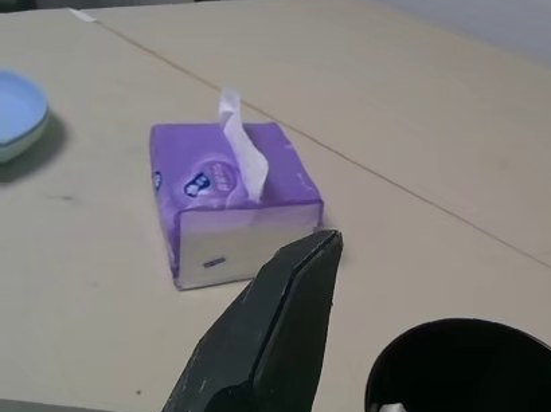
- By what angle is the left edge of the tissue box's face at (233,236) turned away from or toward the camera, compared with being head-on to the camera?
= 14 degrees toward
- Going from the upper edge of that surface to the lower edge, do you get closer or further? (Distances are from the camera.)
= further
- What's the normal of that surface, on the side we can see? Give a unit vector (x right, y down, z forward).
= (0.25, 0.52, -0.81)
